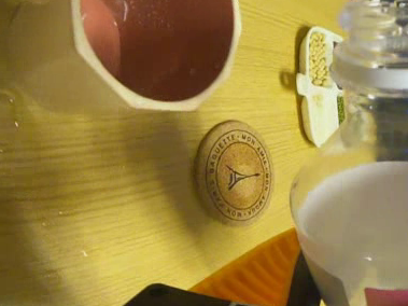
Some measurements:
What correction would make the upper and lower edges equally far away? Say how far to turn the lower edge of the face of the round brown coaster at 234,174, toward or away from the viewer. turn it 5 degrees away from the viewer
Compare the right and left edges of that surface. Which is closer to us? left
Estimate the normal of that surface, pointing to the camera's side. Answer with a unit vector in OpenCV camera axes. [0.64, -0.08, -0.76]
